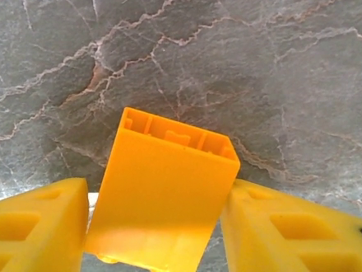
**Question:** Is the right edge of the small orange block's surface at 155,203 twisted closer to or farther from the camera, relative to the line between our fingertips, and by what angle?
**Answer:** 2 degrees closer to the camera.

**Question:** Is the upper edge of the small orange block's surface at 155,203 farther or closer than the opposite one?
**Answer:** Closer.

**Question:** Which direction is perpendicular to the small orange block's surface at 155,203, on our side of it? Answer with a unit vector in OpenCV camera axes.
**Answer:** [0.03, 0.44, -0.90]

